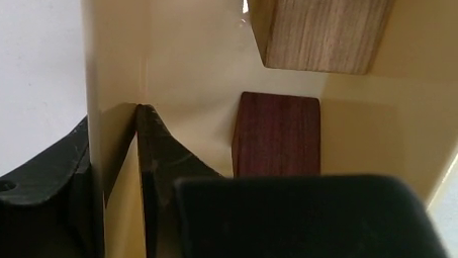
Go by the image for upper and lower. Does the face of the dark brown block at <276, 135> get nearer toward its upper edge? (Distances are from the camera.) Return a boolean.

false

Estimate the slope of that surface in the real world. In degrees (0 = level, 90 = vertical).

56°

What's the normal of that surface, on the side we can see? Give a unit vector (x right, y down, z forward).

x=-0.12, y=-0.38, z=-0.92

